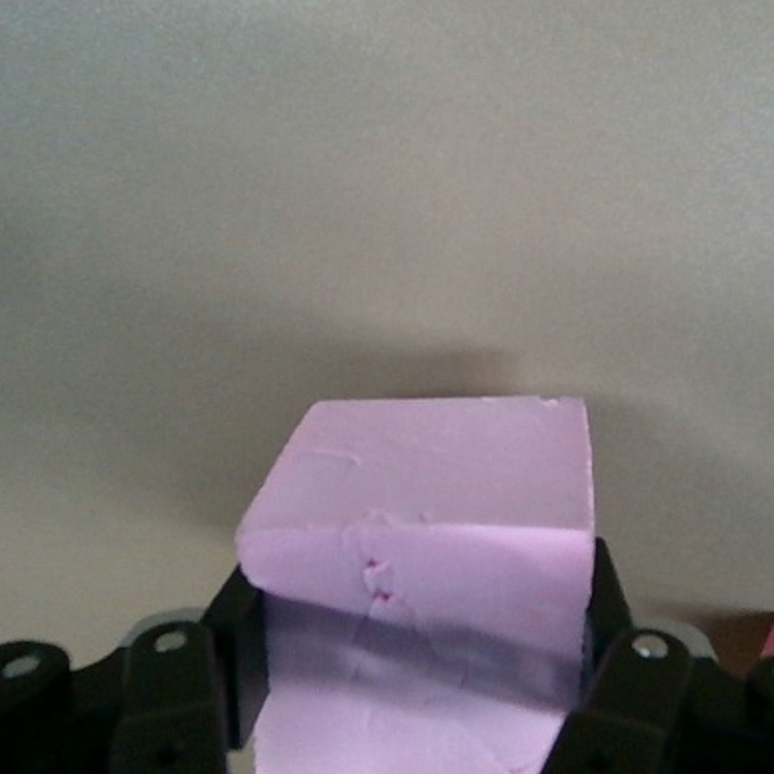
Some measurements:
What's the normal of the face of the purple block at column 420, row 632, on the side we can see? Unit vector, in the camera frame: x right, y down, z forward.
x=-0.14, y=0.36, z=-0.92
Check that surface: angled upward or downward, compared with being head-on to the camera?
Down.
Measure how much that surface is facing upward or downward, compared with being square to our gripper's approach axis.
10 deg down.
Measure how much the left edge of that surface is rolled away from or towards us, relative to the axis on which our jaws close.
2 deg away.
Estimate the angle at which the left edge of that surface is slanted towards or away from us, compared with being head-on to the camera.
7 deg away.
